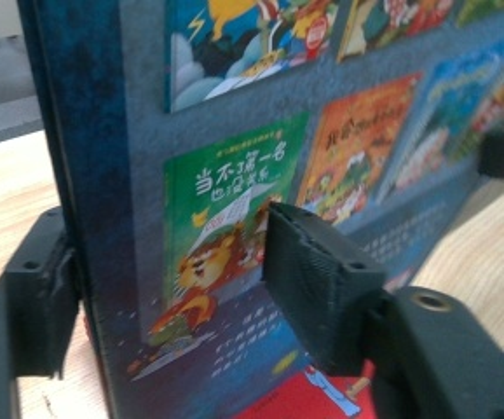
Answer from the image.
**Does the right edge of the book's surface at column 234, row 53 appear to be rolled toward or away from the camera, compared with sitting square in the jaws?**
Away from the camera

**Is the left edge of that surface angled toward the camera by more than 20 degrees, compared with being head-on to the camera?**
Yes

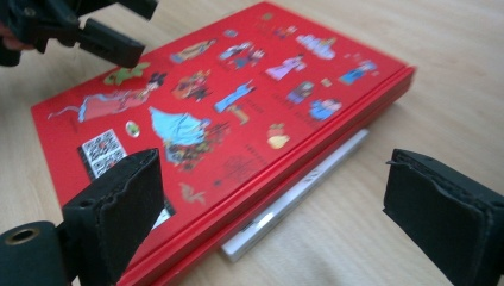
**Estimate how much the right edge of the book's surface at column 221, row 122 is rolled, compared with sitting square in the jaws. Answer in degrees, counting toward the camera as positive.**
5

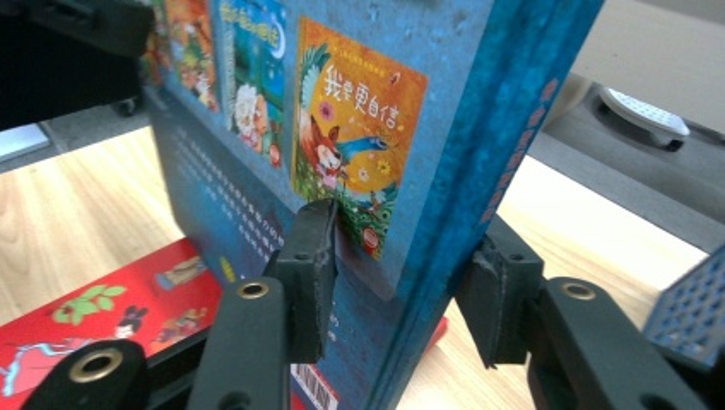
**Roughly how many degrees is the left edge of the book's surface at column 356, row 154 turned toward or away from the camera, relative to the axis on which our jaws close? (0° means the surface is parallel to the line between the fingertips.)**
Away from the camera by 50 degrees

